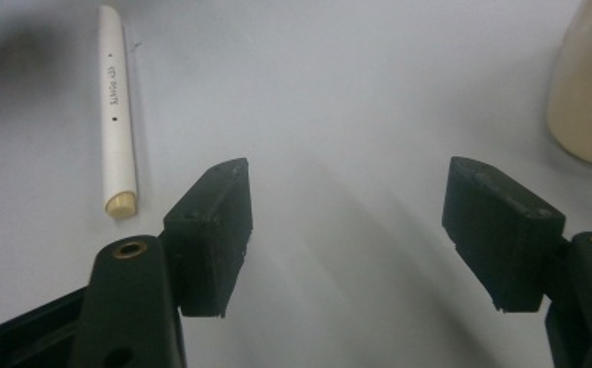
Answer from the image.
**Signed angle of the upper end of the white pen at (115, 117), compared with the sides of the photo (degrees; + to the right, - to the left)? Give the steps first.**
Ends: upper (108, 6); lower (121, 217)
Result: -4

